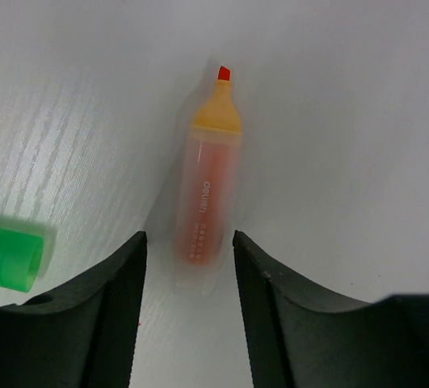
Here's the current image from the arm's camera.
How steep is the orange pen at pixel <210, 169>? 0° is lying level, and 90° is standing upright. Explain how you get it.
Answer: Ends: lower <195, 266>; upper <226, 67>
Axis, upper to lower (right, down, forward): (-0.15, 0.97, 0.17)
Up: (0.20, 0.23, -0.95)
Result: 2 degrees
